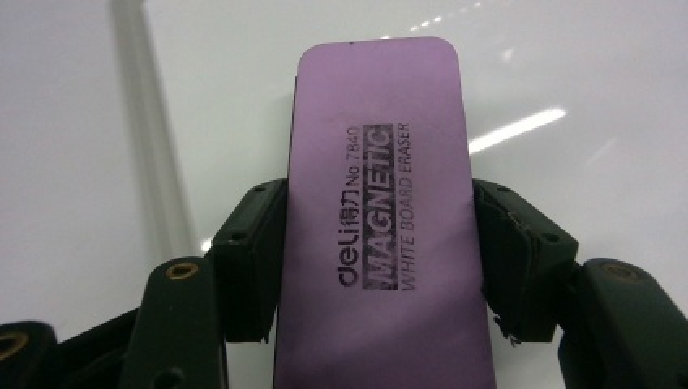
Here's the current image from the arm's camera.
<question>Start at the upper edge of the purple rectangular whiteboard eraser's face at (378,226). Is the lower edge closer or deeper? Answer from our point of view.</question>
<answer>closer</answer>
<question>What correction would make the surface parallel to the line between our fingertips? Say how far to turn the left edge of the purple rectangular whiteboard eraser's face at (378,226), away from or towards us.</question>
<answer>turn it 5° towards us</answer>
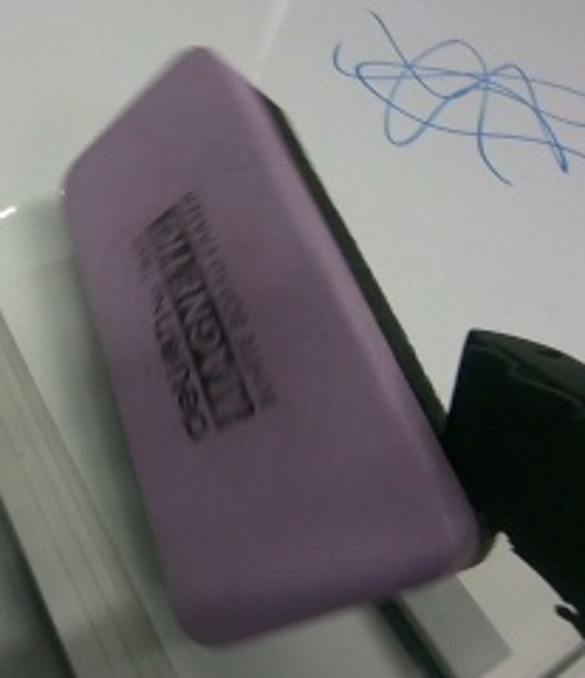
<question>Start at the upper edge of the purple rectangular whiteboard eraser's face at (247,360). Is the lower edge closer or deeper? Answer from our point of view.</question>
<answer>closer</answer>
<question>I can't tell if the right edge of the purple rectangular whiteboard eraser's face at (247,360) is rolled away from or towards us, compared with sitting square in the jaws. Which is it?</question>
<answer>towards</answer>
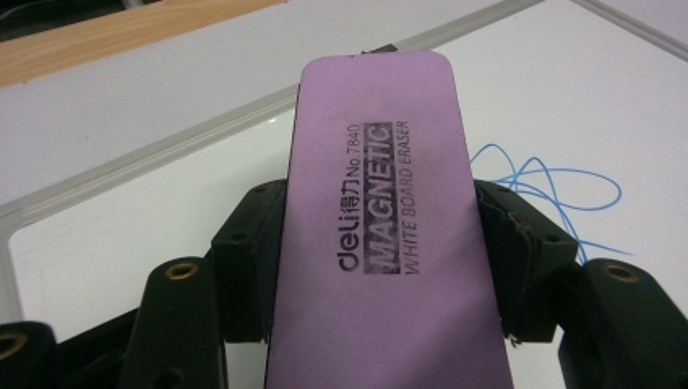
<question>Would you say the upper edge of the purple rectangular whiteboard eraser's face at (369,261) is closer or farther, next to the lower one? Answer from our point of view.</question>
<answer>farther</answer>
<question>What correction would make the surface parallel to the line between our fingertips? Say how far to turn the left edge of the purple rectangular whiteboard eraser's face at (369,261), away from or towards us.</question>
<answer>turn it 3° towards us</answer>
